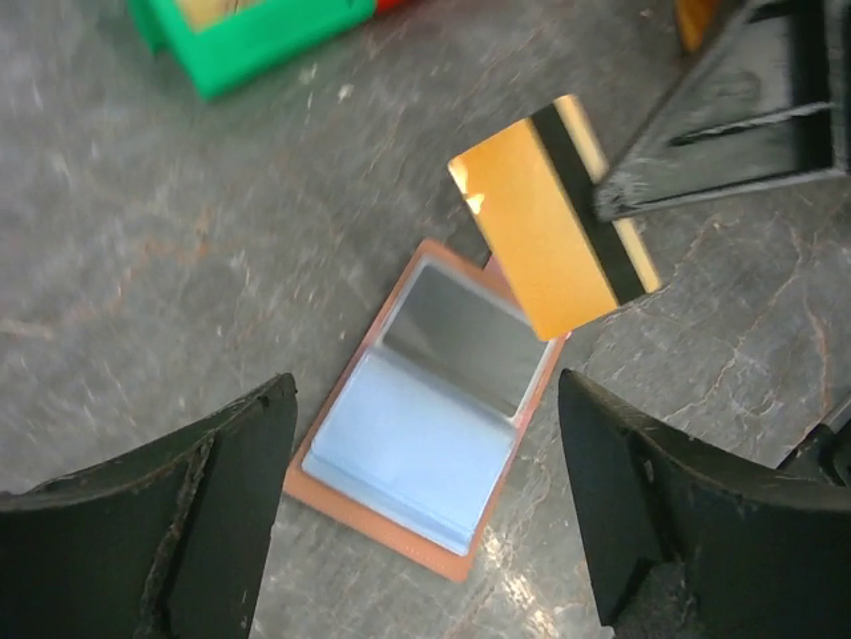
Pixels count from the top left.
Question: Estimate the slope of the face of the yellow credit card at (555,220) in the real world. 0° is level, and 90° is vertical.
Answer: 36 degrees

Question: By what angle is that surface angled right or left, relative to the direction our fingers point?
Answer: left by 8 degrees

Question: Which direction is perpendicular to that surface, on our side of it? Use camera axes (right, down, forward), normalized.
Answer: [-0.13, 0.22, -0.97]

